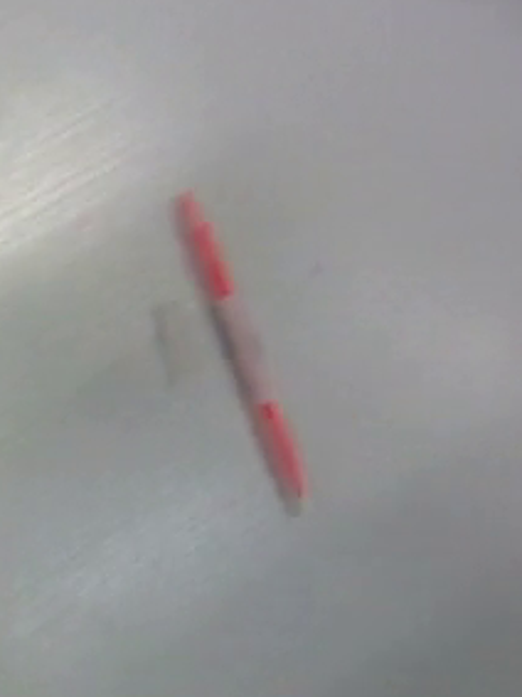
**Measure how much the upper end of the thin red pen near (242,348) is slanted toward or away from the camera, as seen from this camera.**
Toward by 11 degrees.

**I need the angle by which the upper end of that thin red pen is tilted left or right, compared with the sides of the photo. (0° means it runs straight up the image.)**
Left by 20 degrees.

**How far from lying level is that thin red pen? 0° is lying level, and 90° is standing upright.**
1 degree.

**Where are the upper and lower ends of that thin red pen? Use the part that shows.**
(184,194) and (299,503)

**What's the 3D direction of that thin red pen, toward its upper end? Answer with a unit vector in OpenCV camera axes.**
[-0.34, -0.92, -0.20]

